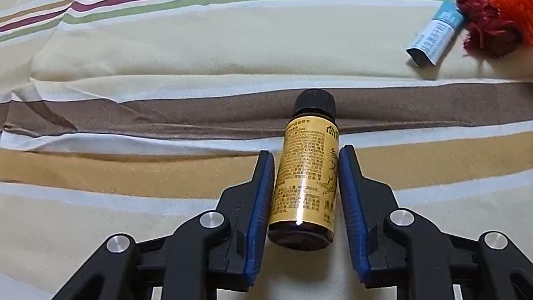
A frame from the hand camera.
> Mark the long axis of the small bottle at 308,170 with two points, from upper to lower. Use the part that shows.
319,89 and 297,250
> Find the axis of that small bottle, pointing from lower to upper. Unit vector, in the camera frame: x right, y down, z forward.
(0.20, -0.81, 0.55)
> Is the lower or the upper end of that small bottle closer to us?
the lower end
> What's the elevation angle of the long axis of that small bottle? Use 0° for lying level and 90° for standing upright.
6°
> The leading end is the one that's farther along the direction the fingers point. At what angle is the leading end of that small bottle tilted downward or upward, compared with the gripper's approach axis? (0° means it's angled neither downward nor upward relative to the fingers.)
upward by 28°
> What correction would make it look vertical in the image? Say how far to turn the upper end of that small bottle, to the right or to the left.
turn it to the left by 8°
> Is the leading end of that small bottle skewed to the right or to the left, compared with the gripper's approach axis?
to the right
